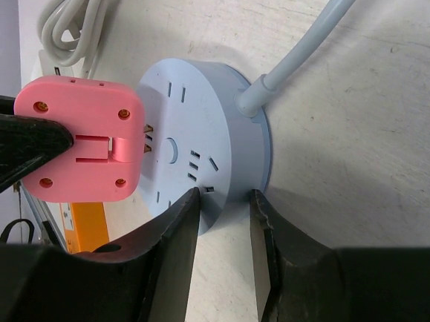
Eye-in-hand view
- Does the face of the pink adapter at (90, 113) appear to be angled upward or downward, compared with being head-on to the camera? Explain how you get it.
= Normal (right, down, forward): x=0.30, y=0.45, z=-0.84
Result: down
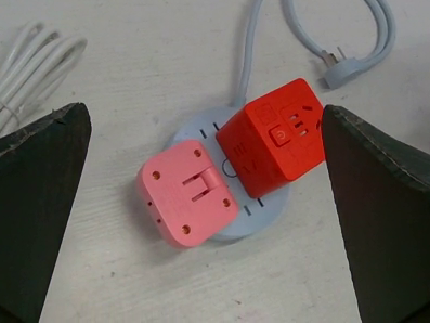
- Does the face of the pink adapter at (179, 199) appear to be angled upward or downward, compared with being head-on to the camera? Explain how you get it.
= Normal (right, down, forward): x=0.43, y=-0.31, z=-0.85
Result: up
